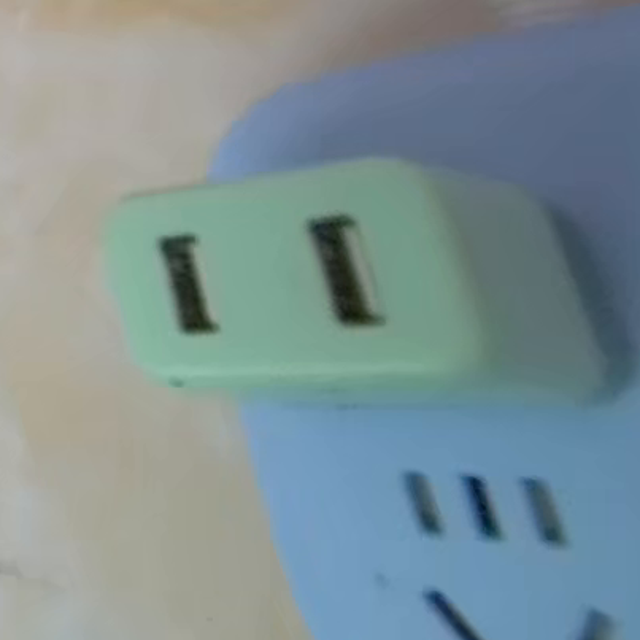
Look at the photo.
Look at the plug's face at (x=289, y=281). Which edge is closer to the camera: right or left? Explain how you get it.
Normal (right, down, forward): [-0.38, -0.04, -0.92]
Result: Right
